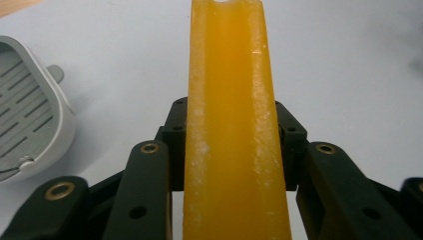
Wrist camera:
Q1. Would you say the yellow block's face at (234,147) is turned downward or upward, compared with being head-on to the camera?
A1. up

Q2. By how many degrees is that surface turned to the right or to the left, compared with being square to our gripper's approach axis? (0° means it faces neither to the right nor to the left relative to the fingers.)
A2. left by 1°

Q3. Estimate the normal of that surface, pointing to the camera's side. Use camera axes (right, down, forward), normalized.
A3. [-0.01, -0.32, -0.95]

